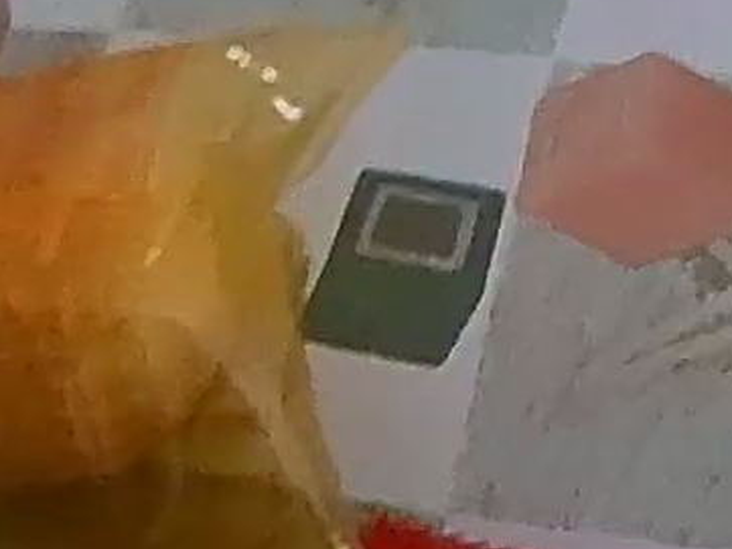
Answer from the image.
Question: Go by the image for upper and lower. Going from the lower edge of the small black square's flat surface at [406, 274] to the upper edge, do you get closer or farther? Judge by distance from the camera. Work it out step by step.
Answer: Normal (right, down, forward): x=-0.23, y=-0.52, z=-0.83
Result: Farther

